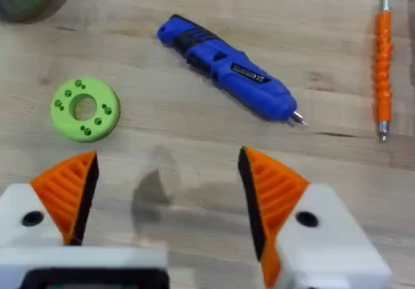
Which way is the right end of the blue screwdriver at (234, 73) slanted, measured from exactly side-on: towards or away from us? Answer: Towards.
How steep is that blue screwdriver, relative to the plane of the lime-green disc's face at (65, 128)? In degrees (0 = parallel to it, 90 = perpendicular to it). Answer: 3 degrees.
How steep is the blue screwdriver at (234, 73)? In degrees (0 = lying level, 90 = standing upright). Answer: 3 degrees.
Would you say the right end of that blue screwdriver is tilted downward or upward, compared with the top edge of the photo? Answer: Down.
